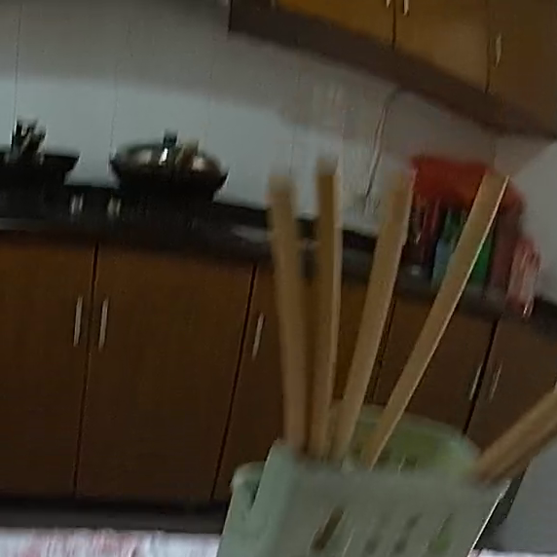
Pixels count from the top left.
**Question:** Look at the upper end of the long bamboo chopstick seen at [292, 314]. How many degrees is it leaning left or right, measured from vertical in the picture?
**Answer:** 4° left.

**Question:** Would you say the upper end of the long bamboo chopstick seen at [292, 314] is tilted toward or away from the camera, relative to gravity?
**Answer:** Toward the camera.

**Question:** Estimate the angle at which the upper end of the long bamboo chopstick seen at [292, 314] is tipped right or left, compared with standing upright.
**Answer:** 13° left.

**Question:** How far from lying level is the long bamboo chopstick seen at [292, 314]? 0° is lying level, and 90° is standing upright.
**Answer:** 60°.

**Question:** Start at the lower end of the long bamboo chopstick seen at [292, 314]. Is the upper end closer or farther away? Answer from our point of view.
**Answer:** Closer.

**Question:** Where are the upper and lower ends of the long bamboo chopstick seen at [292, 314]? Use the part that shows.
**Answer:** [278, 174] and [296, 455]

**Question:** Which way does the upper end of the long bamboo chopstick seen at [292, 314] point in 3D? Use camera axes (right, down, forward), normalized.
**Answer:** (-0.05, -0.85, -0.53)

